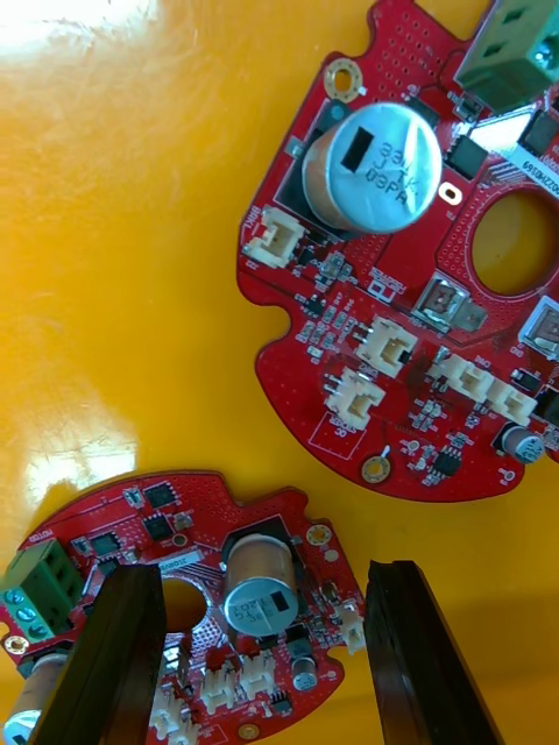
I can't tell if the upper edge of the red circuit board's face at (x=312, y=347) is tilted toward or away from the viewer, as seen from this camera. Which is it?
Toward.
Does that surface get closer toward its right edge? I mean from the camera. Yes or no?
No.
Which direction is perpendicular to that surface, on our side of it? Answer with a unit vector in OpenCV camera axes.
(0.17, 0.31, -0.93)
